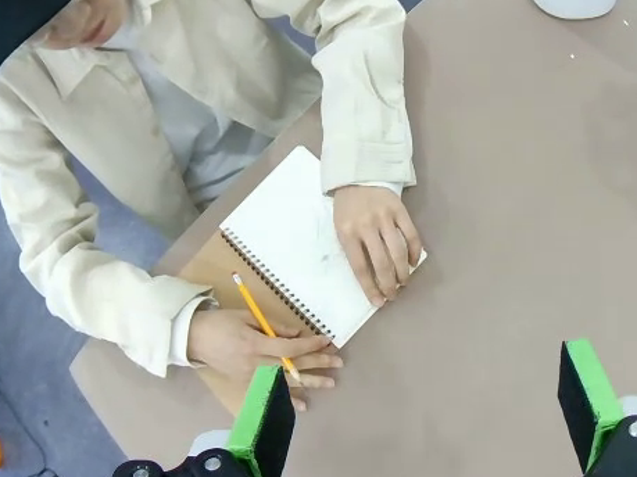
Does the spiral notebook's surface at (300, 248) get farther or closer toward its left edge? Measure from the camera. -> Farther
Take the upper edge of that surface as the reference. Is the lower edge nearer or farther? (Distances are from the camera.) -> Nearer
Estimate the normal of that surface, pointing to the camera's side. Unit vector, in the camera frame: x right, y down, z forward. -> x=-0.23, y=-0.27, z=-0.94
